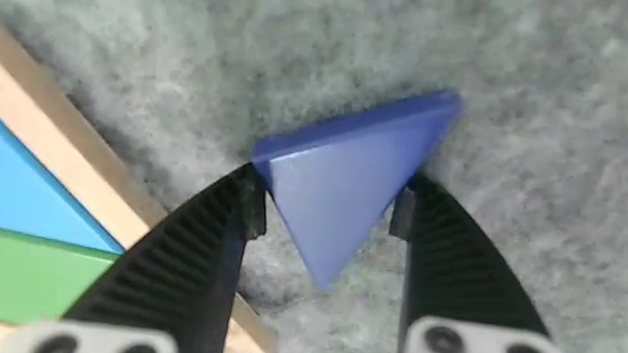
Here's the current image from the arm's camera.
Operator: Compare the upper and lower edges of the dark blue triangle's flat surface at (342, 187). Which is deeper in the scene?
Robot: lower
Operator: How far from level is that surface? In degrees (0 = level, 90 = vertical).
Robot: 1°
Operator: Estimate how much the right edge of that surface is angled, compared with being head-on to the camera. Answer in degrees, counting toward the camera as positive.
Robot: -3
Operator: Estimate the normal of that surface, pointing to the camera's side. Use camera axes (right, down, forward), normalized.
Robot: [-0.01, 0.65, -0.76]
